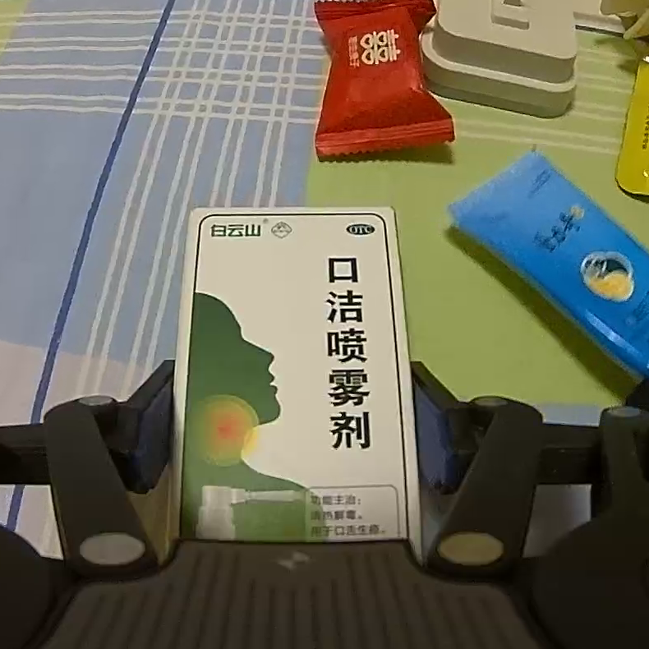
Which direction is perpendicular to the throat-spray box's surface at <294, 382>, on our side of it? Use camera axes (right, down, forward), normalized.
x=-0.02, y=-0.43, z=-0.90

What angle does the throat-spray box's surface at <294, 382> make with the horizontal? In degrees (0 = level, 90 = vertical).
5°.

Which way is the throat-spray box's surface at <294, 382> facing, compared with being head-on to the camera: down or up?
Up.

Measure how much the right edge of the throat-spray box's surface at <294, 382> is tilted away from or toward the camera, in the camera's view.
Toward by 4°.

